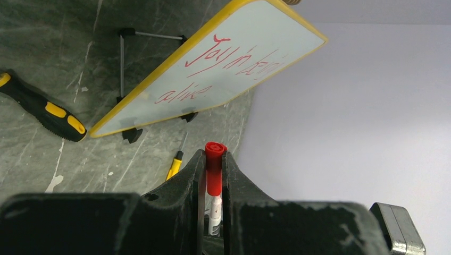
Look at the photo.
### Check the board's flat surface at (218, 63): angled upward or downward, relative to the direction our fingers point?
down

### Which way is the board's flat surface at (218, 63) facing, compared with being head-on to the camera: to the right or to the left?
right

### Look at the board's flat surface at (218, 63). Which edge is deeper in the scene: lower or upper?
lower

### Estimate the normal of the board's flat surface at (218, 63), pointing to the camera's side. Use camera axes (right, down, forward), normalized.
(0.44, 0.90, -0.04)

